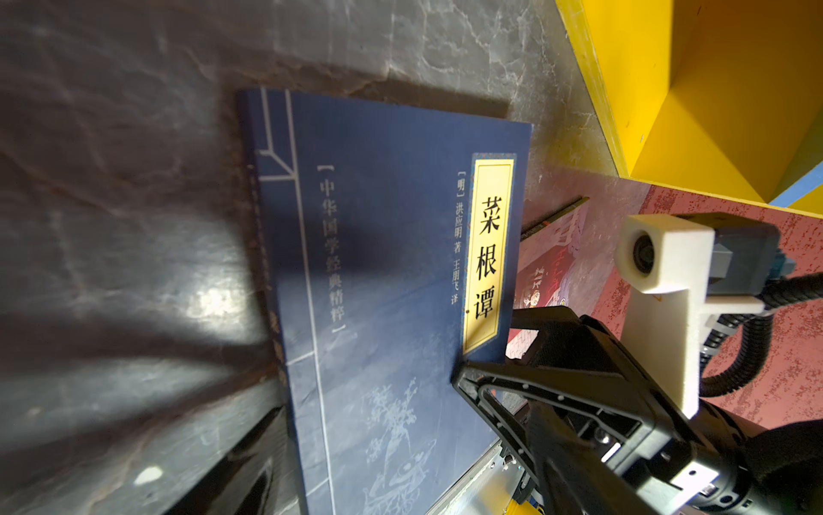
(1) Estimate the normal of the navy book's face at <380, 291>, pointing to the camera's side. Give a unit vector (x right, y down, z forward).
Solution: (0.66, 0.24, -0.71)
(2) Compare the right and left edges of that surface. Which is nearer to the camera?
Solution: The left edge
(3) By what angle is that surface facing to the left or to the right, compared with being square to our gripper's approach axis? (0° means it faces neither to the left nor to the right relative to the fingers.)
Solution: 40° to the right
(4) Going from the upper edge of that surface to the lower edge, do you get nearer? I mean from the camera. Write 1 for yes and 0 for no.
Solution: 0
